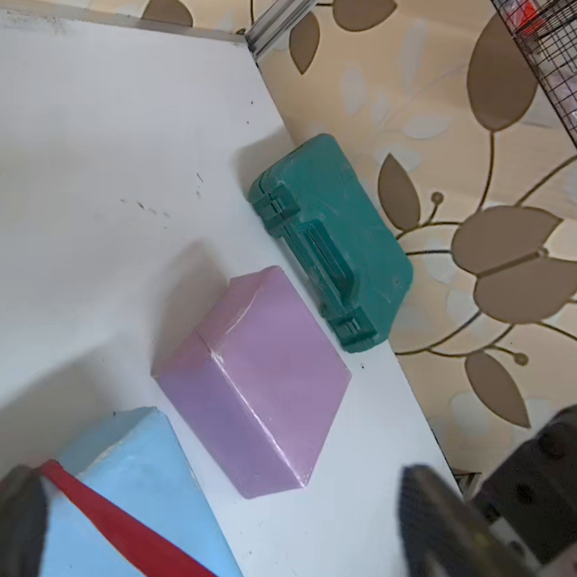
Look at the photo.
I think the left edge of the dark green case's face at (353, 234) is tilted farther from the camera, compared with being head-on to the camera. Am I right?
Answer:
No
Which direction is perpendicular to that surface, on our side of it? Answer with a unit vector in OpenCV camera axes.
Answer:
(0.72, -0.31, -0.62)
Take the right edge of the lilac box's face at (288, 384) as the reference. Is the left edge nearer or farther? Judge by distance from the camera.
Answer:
Nearer
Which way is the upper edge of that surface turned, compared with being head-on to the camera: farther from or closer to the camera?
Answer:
Farther
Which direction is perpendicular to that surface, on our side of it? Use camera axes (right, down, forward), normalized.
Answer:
(0.71, -0.33, -0.62)
